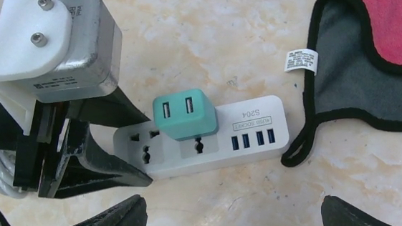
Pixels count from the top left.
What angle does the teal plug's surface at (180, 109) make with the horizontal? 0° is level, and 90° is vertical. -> 4°
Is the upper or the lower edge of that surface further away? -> the upper edge
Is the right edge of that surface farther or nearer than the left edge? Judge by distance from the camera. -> nearer
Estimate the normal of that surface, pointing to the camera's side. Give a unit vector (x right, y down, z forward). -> [-0.23, -0.28, -0.93]
